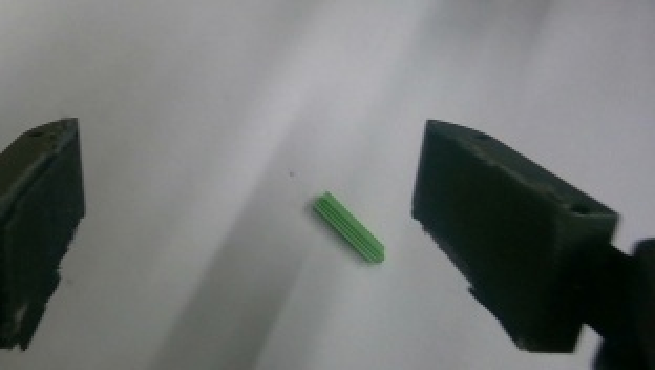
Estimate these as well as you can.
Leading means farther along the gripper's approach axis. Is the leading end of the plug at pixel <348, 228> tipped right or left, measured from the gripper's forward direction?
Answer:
Left
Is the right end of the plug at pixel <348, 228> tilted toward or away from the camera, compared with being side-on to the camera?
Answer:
Away from the camera
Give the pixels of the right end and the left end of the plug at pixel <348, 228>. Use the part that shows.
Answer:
<382, 261> and <316, 197>
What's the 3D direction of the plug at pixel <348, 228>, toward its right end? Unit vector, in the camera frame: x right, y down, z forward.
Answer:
x=0.72, y=0.70, z=0.07
